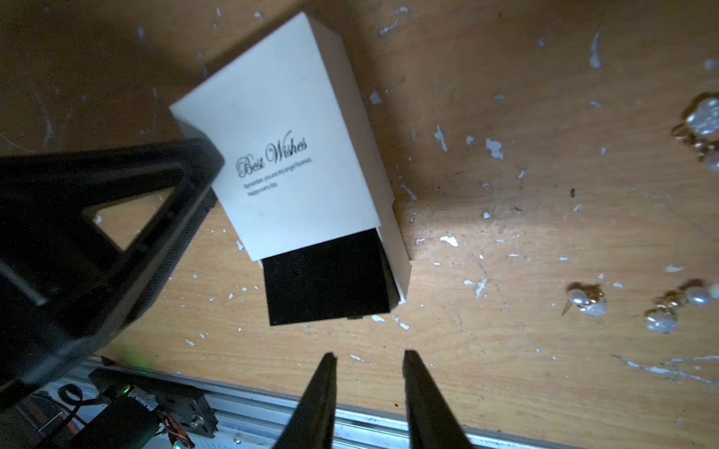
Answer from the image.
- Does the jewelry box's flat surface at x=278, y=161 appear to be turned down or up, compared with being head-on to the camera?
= Down.
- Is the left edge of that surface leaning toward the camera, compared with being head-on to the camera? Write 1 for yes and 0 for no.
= 0
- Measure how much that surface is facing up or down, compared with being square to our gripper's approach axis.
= 2 degrees up.
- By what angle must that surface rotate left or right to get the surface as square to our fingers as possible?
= Turn it 14 degrees right.
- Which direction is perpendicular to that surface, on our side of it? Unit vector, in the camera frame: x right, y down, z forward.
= [-0.26, 0.40, -0.88]
